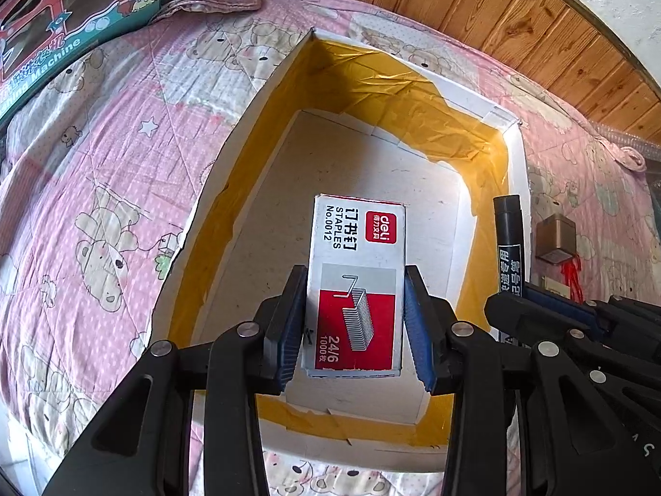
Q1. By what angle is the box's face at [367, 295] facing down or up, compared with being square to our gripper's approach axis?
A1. Up by 35 deg.

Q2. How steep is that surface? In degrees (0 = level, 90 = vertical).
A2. 6 deg.

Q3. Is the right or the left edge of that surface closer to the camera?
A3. Left.

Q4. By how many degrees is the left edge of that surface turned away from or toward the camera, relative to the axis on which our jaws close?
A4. Toward by 10 deg.

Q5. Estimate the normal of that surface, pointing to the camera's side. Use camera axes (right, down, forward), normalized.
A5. x=0.11, y=-0.17, z=-0.98

